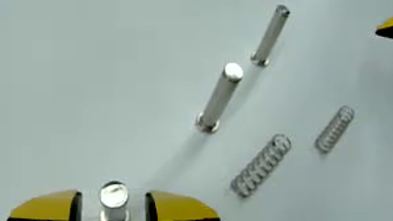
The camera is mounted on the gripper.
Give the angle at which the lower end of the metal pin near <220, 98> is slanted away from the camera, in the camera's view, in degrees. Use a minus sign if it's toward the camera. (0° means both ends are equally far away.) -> 51
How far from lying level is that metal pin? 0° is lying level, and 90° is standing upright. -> 89 degrees
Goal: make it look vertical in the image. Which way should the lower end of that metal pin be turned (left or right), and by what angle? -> turn it 27 degrees right
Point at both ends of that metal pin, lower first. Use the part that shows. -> <202, 131> and <236, 64>
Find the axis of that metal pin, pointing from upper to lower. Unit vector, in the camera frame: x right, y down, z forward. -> [-0.23, 0.53, 0.82]
